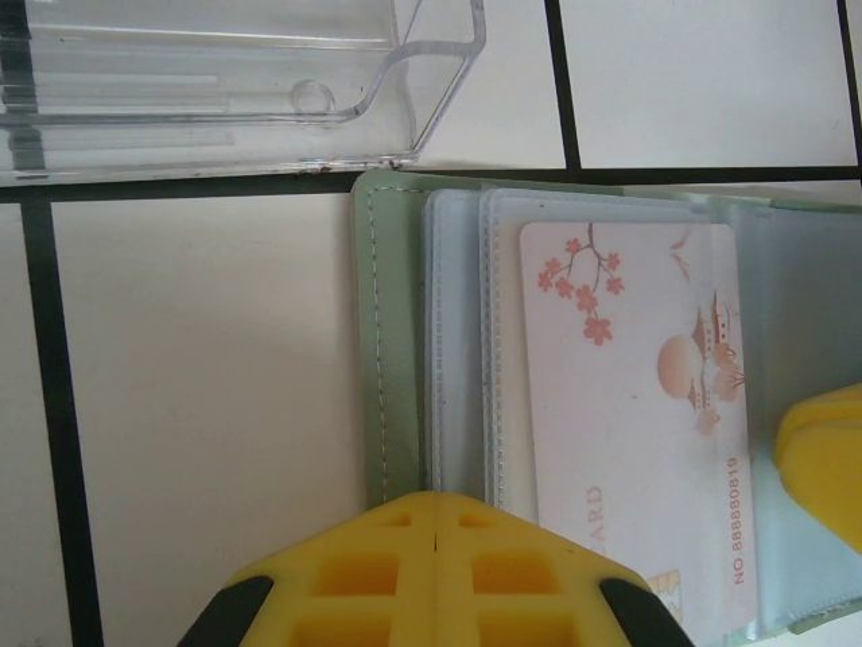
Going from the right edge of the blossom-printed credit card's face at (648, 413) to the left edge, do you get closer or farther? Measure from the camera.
closer

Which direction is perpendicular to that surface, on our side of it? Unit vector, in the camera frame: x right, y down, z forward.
(0.39, -0.03, -0.92)

